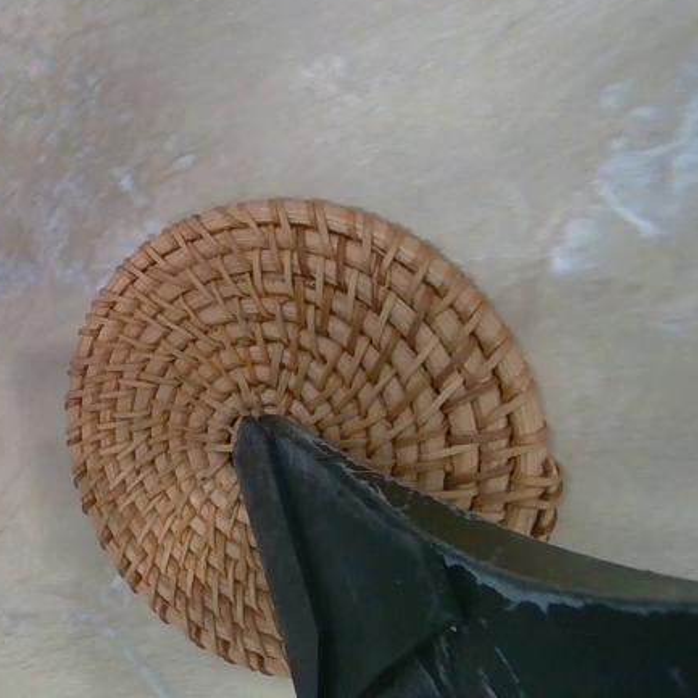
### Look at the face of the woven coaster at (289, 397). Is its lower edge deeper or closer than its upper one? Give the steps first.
Normal (right, down, forward): [-0.22, 0.15, -0.97]
Result: deeper

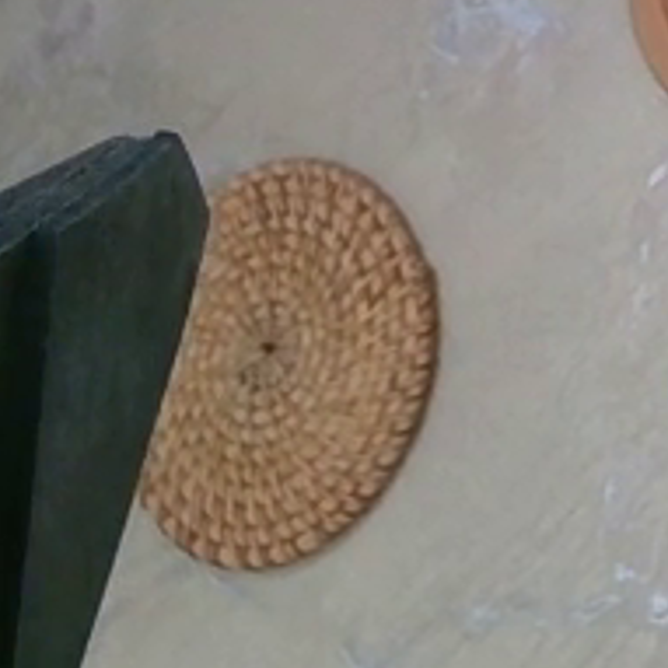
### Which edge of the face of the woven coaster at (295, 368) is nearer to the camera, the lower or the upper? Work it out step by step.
Normal (right, down, forward): [-0.63, -0.12, -0.77]
Result: the lower edge

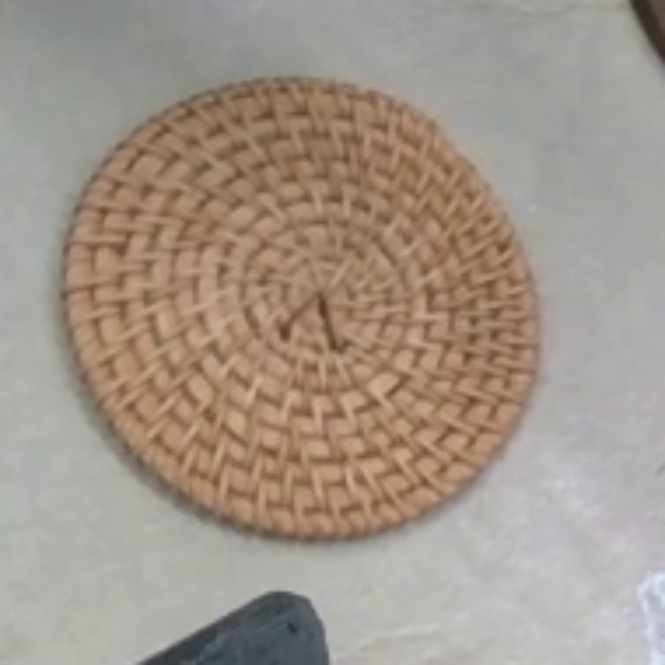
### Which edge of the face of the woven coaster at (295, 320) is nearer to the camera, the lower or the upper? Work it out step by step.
Normal (right, down, forward): [0.18, -0.25, -0.95]
Result: the lower edge

